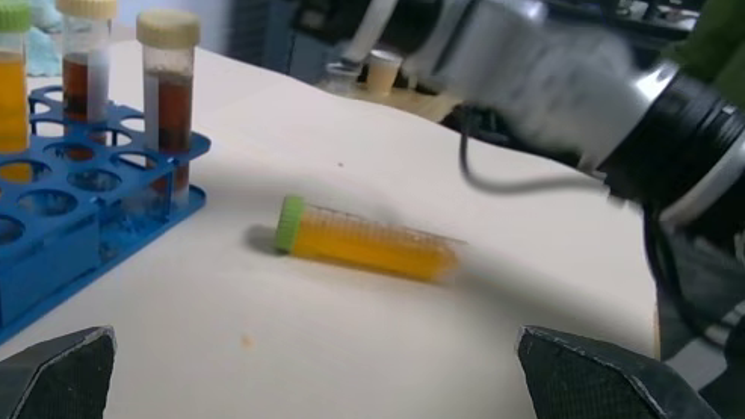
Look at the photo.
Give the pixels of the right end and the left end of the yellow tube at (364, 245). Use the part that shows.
(456, 267) and (276, 224)
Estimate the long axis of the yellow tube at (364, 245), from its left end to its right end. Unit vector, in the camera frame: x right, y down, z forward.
[0.96, 0.24, 0.17]
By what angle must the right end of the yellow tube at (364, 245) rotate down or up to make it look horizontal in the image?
Turn it 13 degrees up.
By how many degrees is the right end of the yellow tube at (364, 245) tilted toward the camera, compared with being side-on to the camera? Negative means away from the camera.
-10
